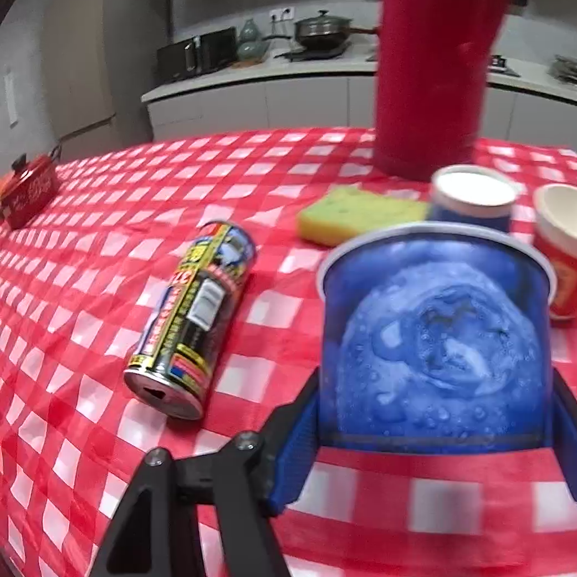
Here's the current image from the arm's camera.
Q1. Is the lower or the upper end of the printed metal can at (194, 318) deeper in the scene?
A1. upper

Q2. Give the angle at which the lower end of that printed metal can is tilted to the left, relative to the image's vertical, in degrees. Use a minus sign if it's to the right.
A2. 22

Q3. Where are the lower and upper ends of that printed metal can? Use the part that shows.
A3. (163, 415) and (238, 226)

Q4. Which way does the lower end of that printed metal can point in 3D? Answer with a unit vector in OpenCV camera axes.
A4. x=-0.22, y=0.74, z=-0.63

